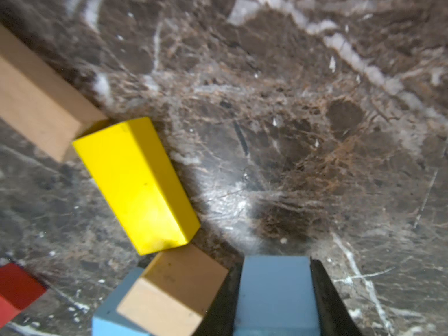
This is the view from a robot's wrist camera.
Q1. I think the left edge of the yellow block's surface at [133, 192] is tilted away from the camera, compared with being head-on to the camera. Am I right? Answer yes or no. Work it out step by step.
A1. Normal (right, down, forward): (-0.31, 0.35, -0.88)
Result: yes

